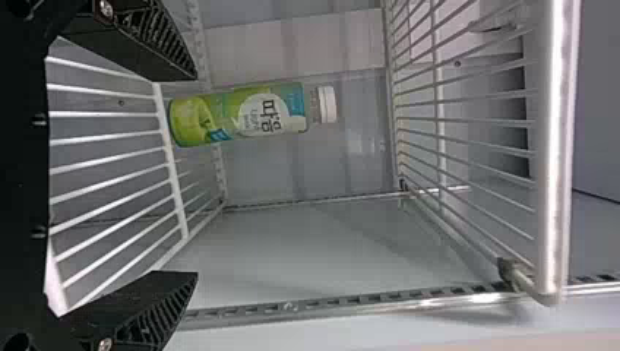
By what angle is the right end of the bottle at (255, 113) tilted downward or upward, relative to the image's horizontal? 8° up
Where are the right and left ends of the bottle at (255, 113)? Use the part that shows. (335, 102) and (169, 125)
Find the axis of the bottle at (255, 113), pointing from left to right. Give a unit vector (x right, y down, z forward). (0.99, -0.14, -0.03)
